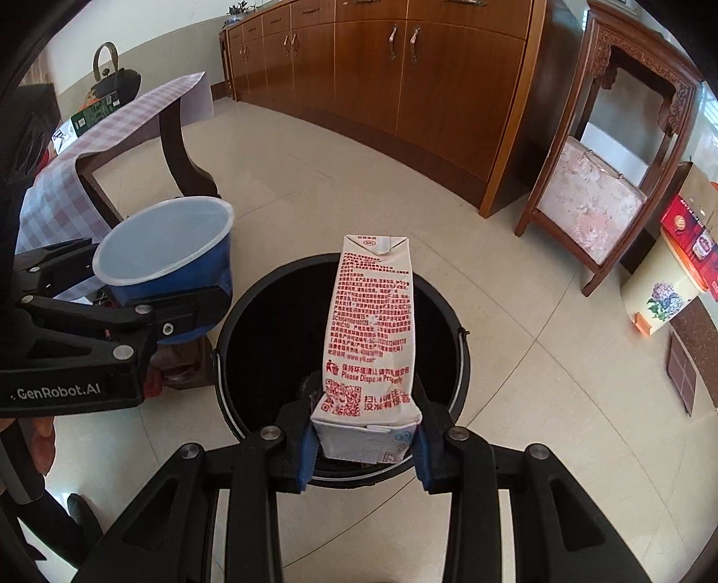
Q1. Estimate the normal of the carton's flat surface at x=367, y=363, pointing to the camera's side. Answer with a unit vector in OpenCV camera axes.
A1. [-0.02, -0.73, -0.69]

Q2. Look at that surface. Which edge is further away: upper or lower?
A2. the upper edge

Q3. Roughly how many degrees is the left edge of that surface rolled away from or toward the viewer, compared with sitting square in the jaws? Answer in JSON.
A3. {"direction": "away", "degrees": 1}

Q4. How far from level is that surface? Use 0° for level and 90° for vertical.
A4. 10 degrees

